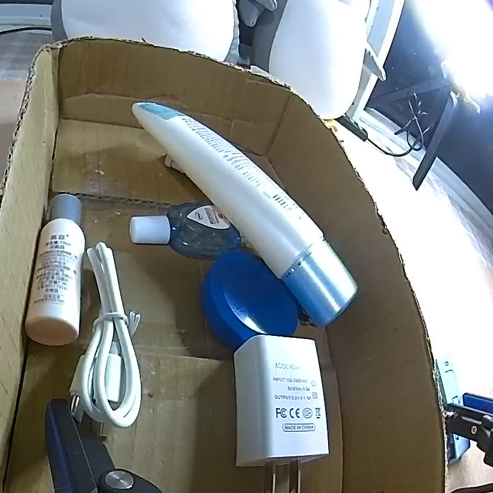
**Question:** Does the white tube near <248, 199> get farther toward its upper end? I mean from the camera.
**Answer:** Yes

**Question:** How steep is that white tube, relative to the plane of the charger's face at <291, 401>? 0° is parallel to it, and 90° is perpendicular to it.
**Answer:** 5°

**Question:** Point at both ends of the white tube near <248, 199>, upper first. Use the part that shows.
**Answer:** <138, 99> and <337, 317>

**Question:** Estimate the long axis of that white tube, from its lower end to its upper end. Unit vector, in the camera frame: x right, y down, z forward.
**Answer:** x=-0.64, y=-0.74, z=0.18

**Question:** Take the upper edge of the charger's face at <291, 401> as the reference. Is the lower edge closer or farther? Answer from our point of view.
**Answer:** Closer

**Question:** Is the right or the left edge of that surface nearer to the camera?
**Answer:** The left edge

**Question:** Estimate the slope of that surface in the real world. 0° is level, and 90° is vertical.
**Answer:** 3°

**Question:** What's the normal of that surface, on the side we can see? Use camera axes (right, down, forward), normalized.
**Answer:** x=0.41, y=-0.64, z=-0.65

